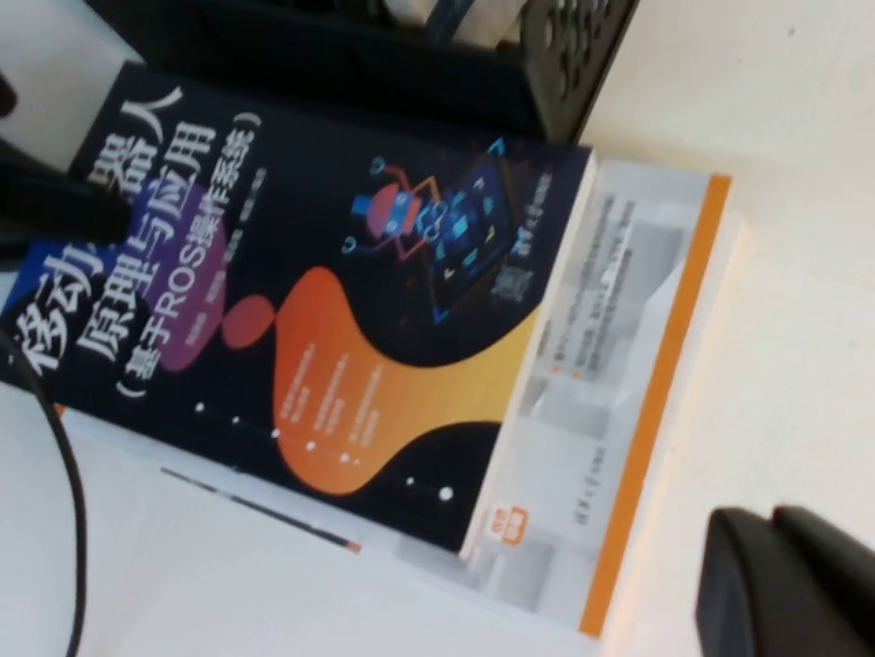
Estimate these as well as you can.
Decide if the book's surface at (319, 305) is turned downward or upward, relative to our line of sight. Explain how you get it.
Normal (right, down, forward): [-0.27, -0.28, -0.92]
Result: Upward
